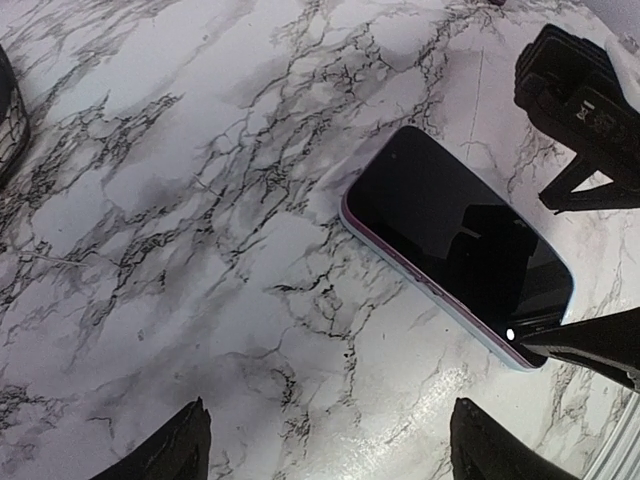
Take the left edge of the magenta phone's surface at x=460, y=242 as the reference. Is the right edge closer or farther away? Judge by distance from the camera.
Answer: farther away
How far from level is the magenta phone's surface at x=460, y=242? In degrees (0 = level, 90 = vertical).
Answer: 4 degrees
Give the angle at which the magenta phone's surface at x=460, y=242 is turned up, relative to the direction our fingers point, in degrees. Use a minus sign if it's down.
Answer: 37
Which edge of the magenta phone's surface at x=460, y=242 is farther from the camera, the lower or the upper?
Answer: upper
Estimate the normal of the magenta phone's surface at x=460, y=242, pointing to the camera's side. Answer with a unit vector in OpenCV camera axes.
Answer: (0.17, -0.24, -0.96)
